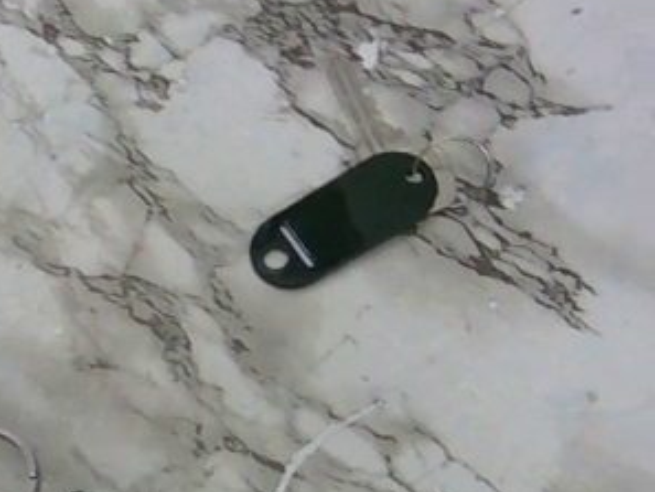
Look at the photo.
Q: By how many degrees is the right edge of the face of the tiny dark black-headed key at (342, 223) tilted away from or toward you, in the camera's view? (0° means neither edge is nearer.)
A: 0 deg
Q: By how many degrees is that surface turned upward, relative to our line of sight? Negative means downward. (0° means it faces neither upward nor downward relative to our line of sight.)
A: 23
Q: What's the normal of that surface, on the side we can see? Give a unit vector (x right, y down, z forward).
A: x=0.00, y=-0.36, z=-0.93
